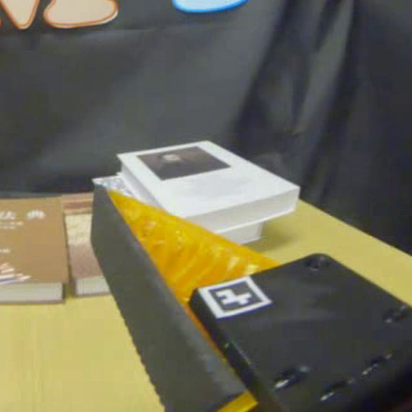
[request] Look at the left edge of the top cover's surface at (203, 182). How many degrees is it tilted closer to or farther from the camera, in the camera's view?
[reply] 3 degrees closer to the camera
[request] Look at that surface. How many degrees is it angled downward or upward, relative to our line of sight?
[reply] 65 degrees upward
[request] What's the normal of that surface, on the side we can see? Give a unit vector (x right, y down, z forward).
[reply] x=0.04, y=-0.88, z=-0.48
